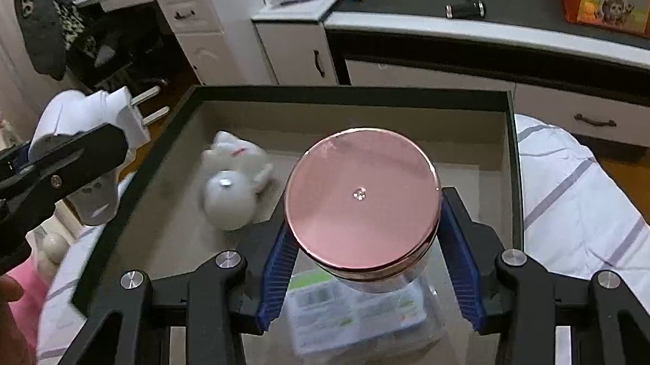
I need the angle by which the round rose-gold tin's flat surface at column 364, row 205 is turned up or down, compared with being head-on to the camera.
18° up.
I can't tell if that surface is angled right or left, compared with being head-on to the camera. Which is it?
Left.
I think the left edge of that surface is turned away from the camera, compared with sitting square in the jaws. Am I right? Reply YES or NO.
YES
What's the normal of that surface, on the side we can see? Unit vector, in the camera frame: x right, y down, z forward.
(-0.25, -0.36, -0.90)
